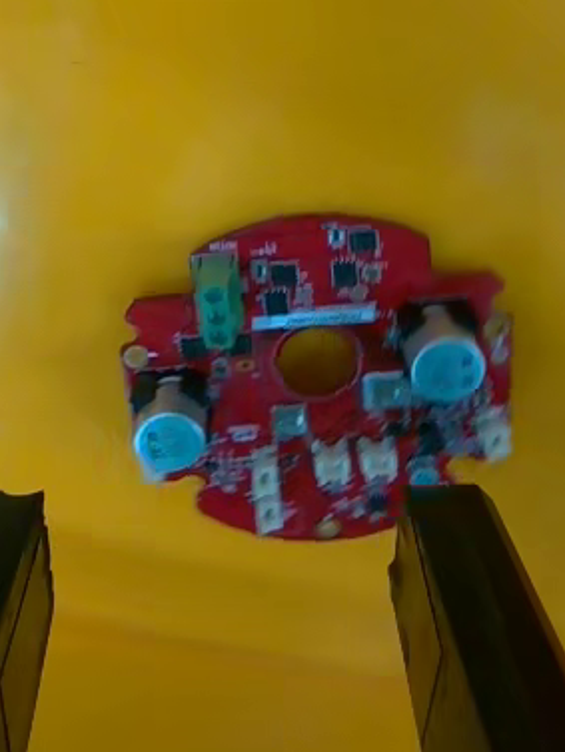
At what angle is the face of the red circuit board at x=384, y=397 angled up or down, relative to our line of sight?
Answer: 35 degrees down
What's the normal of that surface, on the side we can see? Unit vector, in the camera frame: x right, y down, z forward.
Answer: (0.03, 0.55, -0.84)
